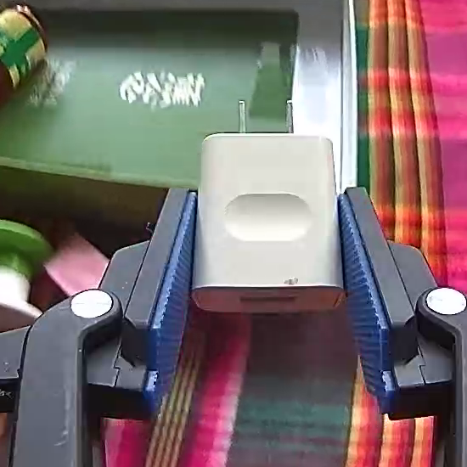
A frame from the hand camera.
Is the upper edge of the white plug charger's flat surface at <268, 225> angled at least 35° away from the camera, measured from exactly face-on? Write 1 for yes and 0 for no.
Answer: 0
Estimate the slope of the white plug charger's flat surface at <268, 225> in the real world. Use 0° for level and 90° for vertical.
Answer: 7°
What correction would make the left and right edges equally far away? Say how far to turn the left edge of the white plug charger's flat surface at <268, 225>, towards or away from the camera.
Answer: 0°
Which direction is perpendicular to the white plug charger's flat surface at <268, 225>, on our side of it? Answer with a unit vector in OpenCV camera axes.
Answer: (-0.06, -0.37, -0.93)
